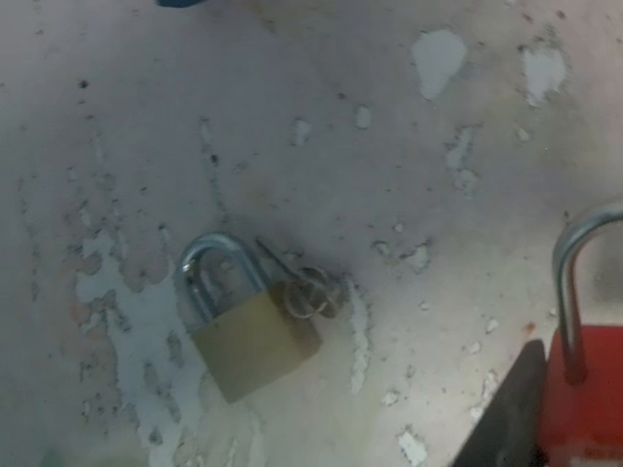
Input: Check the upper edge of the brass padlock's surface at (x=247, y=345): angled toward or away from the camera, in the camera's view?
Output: toward the camera
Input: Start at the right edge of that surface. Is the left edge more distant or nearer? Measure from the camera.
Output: more distant
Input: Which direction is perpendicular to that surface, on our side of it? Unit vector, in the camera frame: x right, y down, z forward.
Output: [-0.62, 0.28, -0.73]
